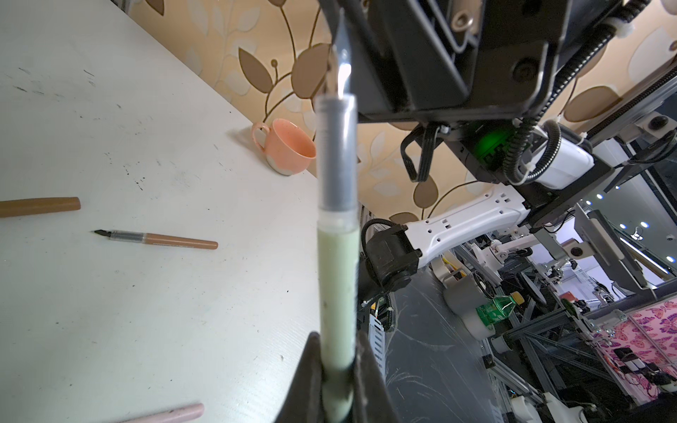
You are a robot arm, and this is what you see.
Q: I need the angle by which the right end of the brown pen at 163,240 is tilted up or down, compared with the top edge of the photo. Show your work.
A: Ends: right 217,246; left 93,232
Result: Down by 6 degrees
